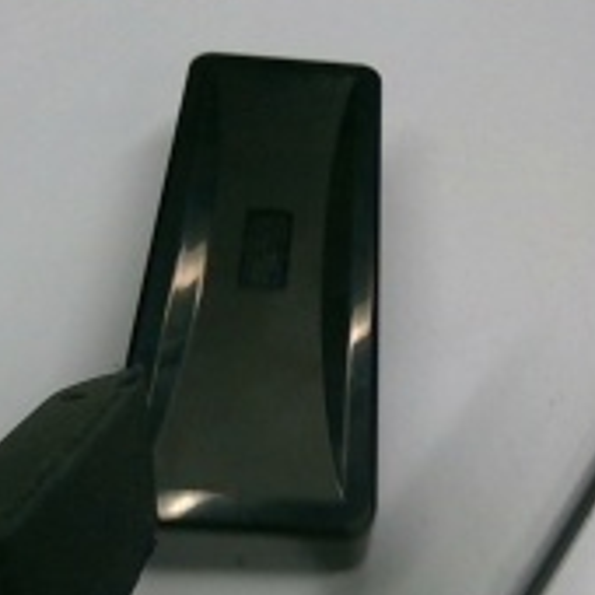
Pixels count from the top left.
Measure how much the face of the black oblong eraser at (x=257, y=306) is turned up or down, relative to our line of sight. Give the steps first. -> Normal (right, down, forward): x=0.00, y=-0.53, z=-0.85
Result: Up by 31 deg
